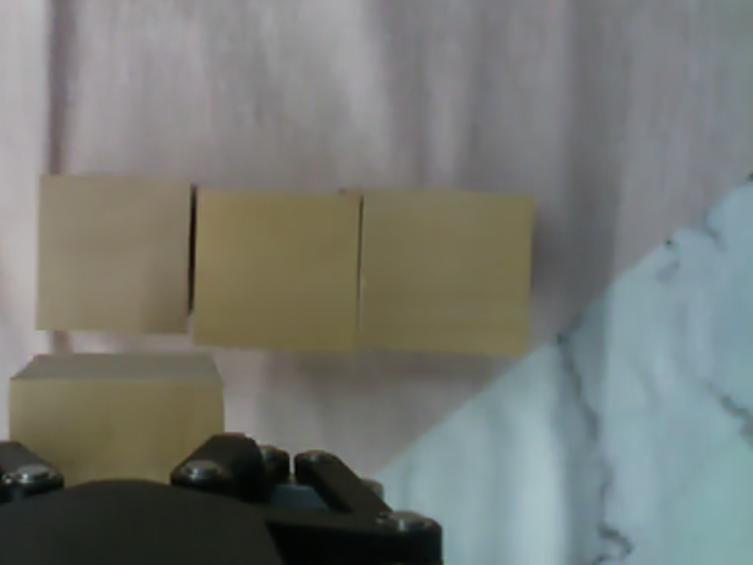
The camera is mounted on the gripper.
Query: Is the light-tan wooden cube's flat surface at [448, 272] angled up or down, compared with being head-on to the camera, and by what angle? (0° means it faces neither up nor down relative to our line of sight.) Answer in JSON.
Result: {"direction": "down", "degrees": 3}
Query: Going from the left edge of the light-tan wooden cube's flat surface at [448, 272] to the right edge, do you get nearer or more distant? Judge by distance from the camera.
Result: More distant.
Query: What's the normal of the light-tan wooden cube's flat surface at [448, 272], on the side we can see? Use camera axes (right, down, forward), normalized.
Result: [0.22, 0.06, -0.97]
